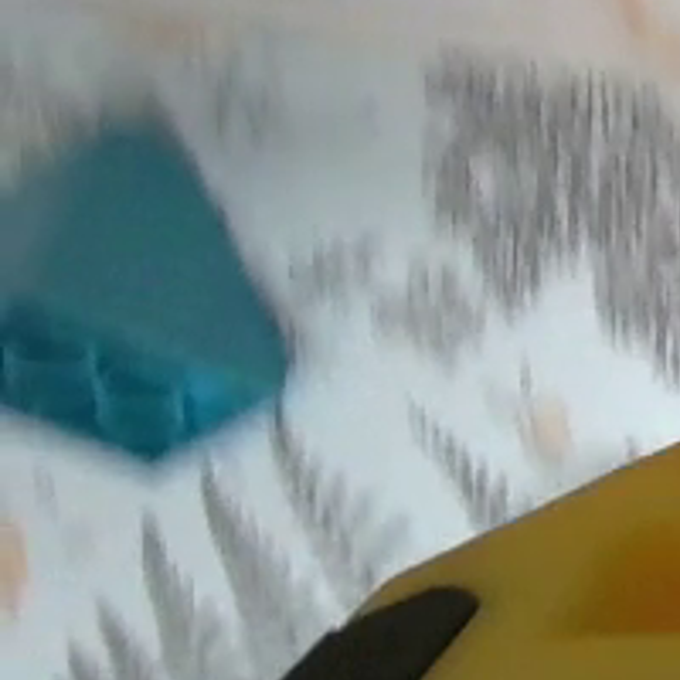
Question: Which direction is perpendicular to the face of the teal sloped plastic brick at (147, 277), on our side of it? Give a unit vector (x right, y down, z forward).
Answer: [0.61, -0.36, -0.70]

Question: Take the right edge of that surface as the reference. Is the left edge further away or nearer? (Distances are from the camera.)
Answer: nearer

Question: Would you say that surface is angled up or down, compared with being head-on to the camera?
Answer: up

